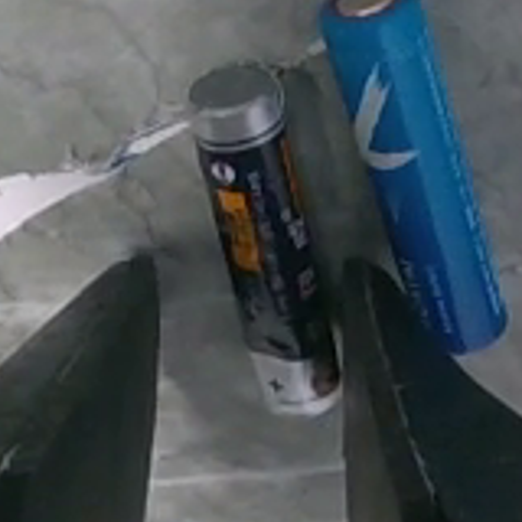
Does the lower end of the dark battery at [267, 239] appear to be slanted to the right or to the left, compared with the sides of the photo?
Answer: Right
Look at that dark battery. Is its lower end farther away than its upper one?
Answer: Yes
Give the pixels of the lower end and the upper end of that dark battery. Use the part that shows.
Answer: [307, 416] and [228, 65]
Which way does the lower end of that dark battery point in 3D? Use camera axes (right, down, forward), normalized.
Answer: (0.18, 0.79, 0.59)
